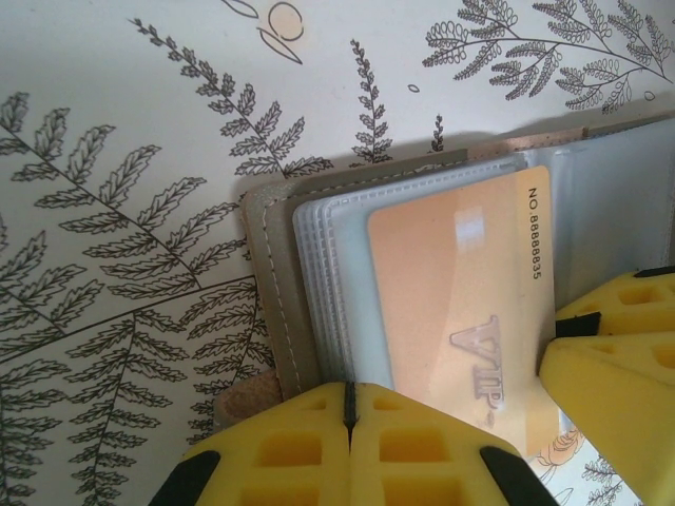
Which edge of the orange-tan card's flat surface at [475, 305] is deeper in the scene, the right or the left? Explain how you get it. Normal (right, down, forward): x=0.43, y=0.17, z=-0.89
Result: Right
